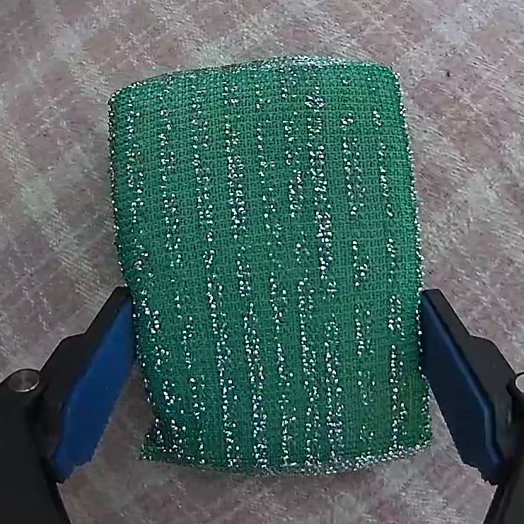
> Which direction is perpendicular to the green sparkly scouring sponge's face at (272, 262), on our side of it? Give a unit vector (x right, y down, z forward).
[-0.04, 0.00, -1.00]
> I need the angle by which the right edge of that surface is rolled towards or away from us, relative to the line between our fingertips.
1 degree towards
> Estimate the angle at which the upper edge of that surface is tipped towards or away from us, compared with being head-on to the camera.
0 degrees
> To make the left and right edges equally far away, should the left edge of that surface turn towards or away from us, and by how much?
Turn it 1 degree towards us
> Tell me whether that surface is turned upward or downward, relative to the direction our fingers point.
Up
